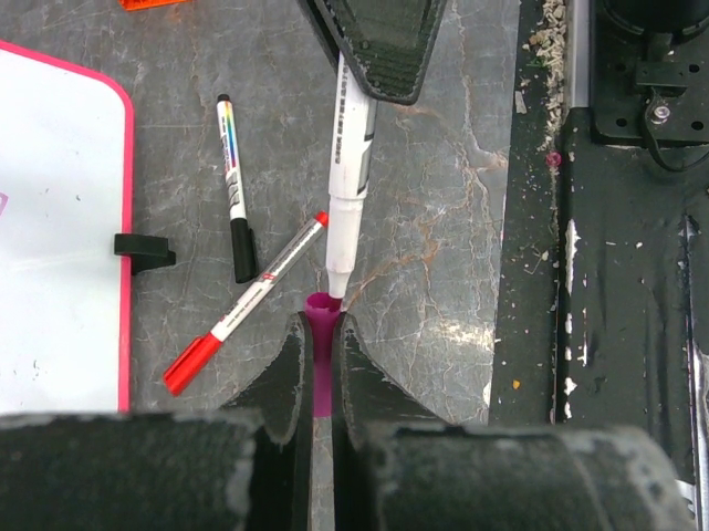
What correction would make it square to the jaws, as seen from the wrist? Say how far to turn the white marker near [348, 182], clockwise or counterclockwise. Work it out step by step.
Ends: upper [360, 56]; lower [337, 298]
Axis, lower to upper (right, down, forward): [0.10, -0.88, -0.46]
Fingers: [-0.03, -0.77, 0.64]
Result: Turn it 5° counterclockwise
